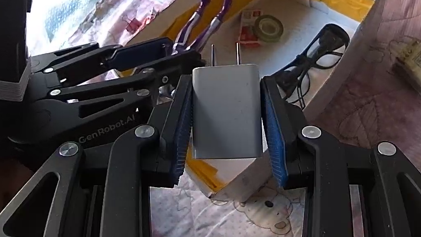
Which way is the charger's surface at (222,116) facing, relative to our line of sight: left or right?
Left

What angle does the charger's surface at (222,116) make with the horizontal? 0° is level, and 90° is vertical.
23 deg

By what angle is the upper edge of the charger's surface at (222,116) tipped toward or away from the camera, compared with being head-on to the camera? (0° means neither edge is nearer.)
Toward the camera by 1 deg

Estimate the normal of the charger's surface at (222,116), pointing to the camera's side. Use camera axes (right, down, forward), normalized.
x=-0.19, y=0.02, z=-0.98

